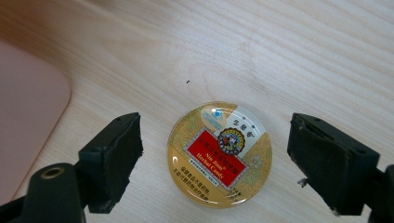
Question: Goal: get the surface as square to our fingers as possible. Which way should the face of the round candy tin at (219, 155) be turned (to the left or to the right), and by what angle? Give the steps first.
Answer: Normal (right, down, forward): [0.01, -0.08, -1.00]
Fingers: [-0.01, -0.31, 0.95]
Result: 0 deg

